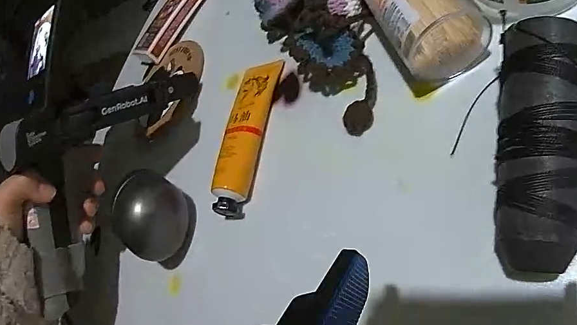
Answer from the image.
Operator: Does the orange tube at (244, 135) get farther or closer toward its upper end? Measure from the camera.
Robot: farther
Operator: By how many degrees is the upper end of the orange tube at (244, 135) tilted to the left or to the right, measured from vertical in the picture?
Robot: 15 deg right
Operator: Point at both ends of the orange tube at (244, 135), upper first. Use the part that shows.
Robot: (270, 55) and (225, 217)
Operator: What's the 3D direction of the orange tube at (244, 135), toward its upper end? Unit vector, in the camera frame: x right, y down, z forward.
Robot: (0.19, -0.89, 0.41)
